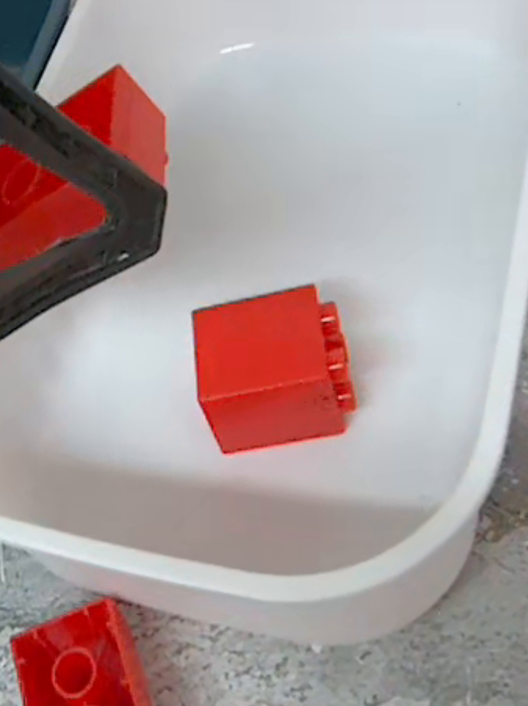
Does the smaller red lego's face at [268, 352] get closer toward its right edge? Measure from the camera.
Yes.
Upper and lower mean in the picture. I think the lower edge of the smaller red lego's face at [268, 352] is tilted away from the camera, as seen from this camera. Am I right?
No.
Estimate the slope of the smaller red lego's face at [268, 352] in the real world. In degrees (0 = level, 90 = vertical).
1 deg.
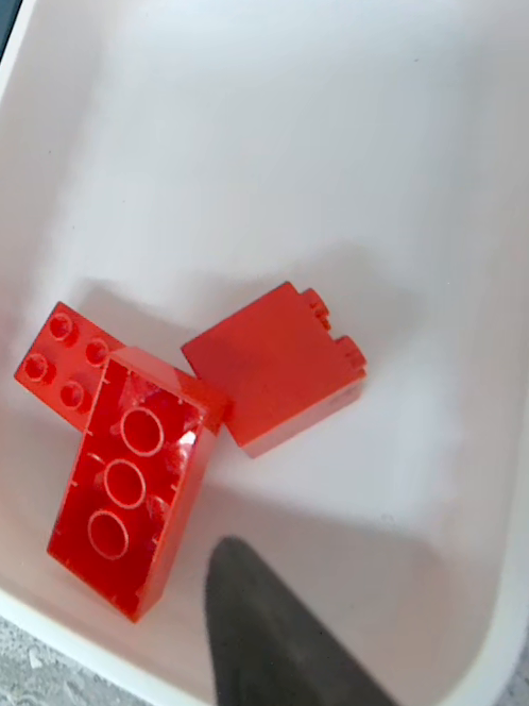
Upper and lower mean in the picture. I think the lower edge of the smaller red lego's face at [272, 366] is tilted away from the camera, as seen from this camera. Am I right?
No.
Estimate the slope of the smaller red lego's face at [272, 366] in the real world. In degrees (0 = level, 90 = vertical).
1 deg.
